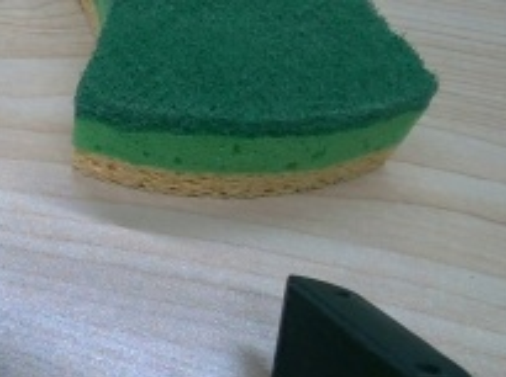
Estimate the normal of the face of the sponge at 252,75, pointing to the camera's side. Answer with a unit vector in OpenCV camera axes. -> [0.26, -0.56, -0.79]
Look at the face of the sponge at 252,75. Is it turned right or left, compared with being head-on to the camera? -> right
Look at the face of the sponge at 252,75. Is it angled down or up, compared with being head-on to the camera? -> up
